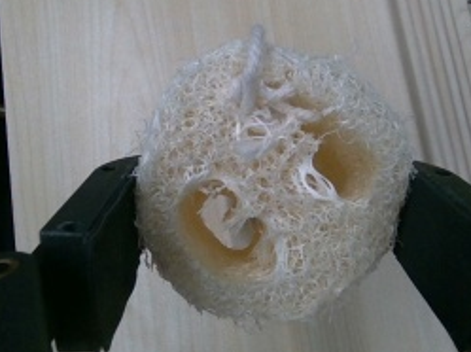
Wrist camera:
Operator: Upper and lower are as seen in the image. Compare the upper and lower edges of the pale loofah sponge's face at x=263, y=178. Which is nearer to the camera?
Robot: upper
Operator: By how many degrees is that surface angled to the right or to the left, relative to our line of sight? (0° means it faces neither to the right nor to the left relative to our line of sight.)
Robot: 6° right
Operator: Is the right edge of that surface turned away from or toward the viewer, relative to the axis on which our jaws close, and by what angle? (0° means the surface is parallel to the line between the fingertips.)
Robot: 1° away
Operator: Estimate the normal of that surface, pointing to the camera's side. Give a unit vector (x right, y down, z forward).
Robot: x=0.04, y=0.16, z=-0.99
